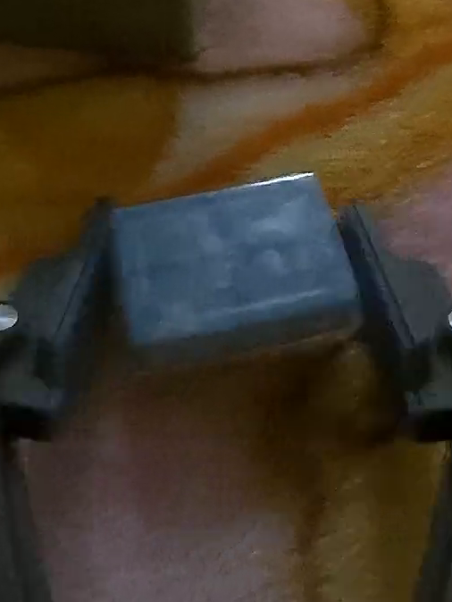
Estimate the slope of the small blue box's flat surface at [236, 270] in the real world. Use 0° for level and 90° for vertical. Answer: 7°
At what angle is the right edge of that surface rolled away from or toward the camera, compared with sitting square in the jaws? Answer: 1° toward
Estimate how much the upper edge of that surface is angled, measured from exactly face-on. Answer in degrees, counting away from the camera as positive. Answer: 23
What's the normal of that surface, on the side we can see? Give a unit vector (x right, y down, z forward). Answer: x=-0.03, y=-0.34, z=-0.94
